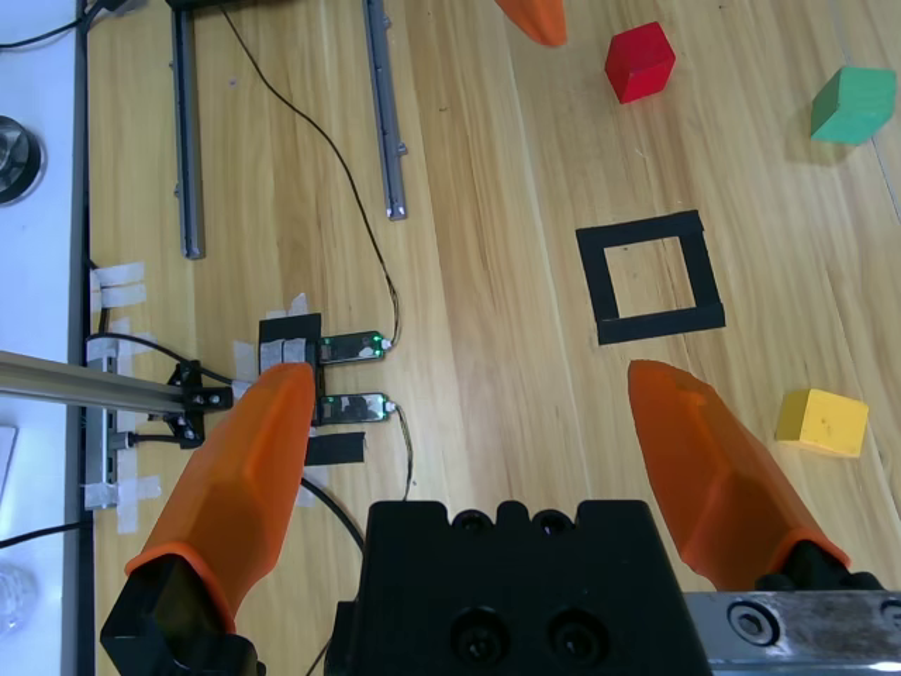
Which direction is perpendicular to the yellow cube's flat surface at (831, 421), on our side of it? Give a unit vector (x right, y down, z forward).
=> (-0.11, -0.20, -0.97)
